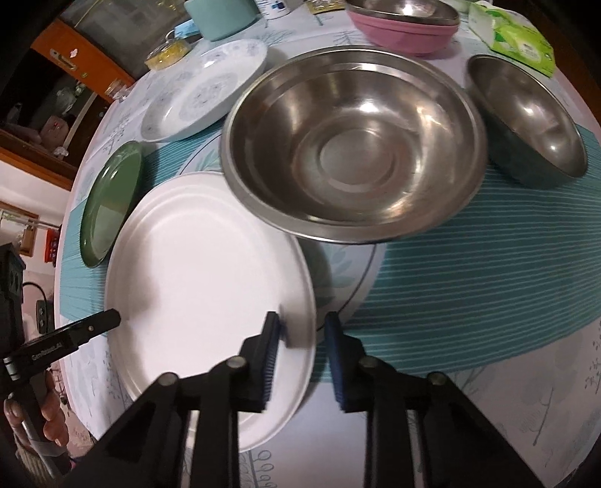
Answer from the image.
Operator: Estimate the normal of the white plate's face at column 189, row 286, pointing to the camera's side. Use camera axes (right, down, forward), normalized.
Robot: [-0.26, -0.19, -0.95]
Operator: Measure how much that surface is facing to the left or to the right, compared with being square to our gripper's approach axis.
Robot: 16 degrees left
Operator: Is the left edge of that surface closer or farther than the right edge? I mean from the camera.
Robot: farther
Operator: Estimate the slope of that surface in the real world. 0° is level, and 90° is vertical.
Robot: 2 degrees
